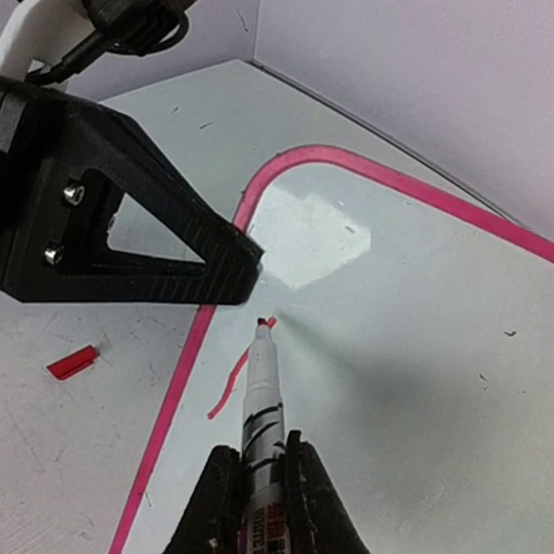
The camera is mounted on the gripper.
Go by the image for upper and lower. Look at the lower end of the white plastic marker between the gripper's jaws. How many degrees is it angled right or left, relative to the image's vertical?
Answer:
Right by 1°
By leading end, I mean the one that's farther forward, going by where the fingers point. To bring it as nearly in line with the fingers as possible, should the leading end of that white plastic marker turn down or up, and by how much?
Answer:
Turn it up by 7°
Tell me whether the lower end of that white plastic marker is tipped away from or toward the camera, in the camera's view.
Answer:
Toward
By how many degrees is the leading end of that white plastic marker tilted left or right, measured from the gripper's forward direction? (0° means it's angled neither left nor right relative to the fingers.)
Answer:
Left by 1°
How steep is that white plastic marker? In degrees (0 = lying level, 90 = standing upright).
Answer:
24°
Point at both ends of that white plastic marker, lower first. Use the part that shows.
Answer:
266,553 and 260,319
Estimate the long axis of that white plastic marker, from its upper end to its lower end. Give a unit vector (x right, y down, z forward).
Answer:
x=0.04, y=0.43, z=-0.90
